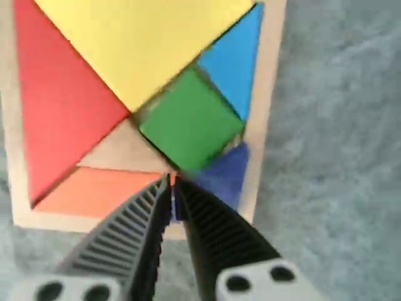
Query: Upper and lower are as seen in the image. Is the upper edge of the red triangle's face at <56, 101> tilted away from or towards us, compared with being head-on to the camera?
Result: towards
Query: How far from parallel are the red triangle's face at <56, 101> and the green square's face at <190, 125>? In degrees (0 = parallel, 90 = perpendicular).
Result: 6°
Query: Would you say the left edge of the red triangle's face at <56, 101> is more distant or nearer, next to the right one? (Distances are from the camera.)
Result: more distant
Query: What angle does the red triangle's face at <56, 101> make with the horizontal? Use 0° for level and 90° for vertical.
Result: 3°
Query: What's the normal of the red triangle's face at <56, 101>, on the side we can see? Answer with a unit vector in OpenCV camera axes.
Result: [-0.11, 0.27, -0.96]
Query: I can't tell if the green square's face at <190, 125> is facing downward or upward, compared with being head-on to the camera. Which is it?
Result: down
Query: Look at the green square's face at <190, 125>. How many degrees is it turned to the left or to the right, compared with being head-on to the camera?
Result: 2° left
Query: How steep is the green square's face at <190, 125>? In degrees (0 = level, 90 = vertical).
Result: 3°
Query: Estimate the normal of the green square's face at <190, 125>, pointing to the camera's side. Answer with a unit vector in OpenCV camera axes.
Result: [0.00, 0.27, -0.96]
